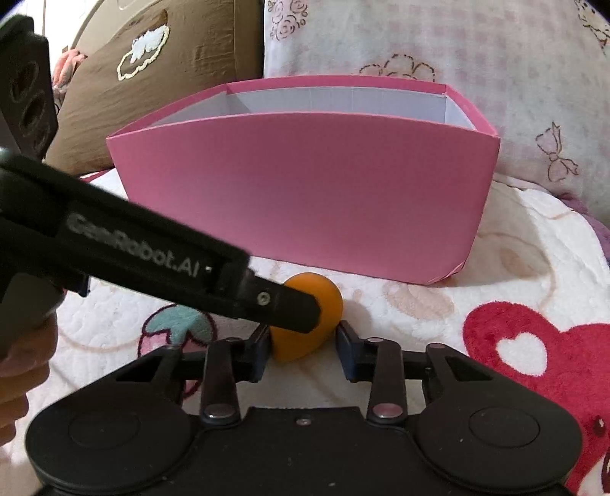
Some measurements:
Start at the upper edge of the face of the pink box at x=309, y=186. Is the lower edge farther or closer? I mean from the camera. farther
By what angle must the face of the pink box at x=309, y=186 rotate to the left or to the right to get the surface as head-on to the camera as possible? turn it right by 20 degrees
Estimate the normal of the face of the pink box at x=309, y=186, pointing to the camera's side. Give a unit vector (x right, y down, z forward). (-0.31, 0.64, -0.70)
